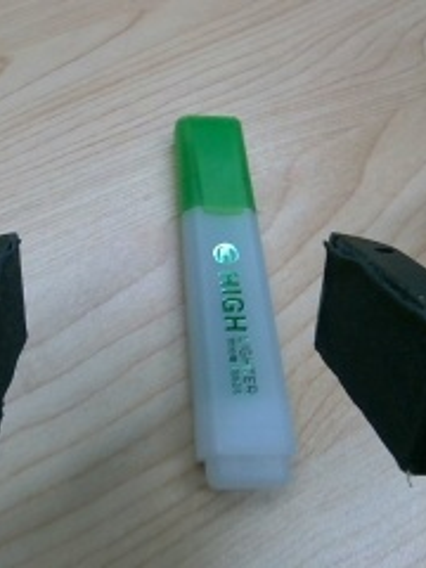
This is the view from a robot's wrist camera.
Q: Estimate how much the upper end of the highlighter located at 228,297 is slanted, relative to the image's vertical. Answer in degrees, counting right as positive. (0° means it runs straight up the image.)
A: -7
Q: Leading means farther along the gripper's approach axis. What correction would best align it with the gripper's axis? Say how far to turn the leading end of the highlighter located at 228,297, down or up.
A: turn it down by 45°
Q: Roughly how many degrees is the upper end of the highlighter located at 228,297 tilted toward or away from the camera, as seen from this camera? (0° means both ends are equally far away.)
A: away by 29°
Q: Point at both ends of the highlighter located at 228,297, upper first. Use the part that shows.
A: 206,113 and 249,488
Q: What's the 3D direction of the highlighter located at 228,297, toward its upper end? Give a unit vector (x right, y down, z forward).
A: (-0.09, -0.89, 0.45)
